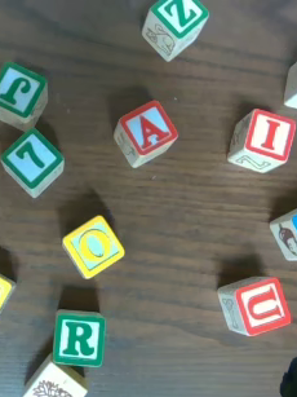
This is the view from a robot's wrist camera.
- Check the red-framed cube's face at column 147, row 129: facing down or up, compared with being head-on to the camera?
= up
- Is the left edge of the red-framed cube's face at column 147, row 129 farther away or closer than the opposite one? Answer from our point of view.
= closer
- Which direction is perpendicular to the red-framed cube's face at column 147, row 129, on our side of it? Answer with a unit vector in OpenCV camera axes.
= [0.20, -0.17, -0.97]
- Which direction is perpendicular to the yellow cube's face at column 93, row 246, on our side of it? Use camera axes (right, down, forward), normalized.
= [0.21, -0.17, -0.96]
